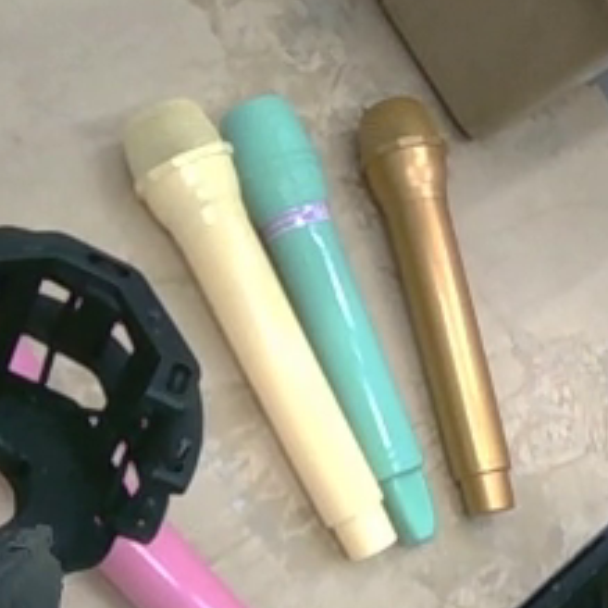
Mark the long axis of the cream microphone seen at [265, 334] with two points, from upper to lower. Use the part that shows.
[149, 109] and [378, 552]

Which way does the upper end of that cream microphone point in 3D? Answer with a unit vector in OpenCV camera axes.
x=-0.45, y=-0.89, z=0.05

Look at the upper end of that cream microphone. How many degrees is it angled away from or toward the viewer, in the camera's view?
2° away

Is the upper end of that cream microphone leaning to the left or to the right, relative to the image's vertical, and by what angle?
27° left

